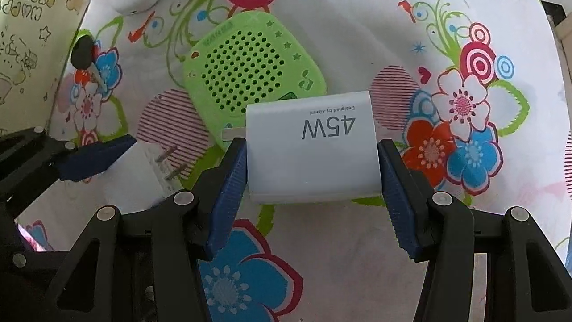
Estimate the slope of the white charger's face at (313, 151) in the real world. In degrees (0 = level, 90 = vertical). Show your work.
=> Normal (right, down, forward): x=-0.20, y=-0.05, z=-0.98
Up: x=-0.18, y=-0.03, z=-0.98
Result: 2 deg.
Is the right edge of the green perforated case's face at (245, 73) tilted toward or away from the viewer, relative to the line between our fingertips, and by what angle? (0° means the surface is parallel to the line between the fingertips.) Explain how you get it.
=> Normal (right, down, forward): x=-0.18, y=-0.01, z=-0.98
Line between the fingertips: x=1.00, y=0.02, z=-0.09
Result: 5 deg toward.
